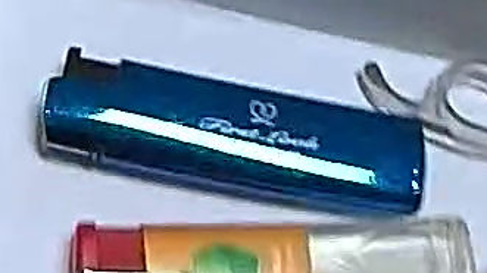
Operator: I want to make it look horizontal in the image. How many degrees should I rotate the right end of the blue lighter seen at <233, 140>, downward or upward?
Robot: Turn it up by 12 deg.
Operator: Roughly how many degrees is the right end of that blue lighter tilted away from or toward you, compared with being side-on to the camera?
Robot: Away by 10 deg.
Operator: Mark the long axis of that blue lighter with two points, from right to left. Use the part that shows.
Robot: <425, 175> and <43, 96>
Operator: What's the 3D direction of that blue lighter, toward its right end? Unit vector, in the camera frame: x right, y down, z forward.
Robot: x=0.96, y=0.20, z=0.18
